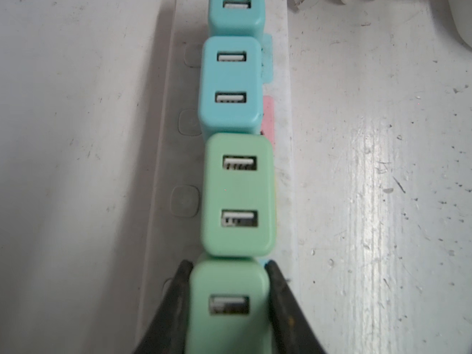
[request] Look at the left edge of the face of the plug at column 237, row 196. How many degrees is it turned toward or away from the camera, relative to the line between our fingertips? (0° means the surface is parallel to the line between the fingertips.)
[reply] 0 deg
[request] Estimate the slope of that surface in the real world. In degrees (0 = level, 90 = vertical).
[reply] 3 deg
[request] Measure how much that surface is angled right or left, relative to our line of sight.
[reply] 3 deg right
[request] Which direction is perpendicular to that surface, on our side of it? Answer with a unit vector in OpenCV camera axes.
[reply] (0.04, -0.18, -0.98)
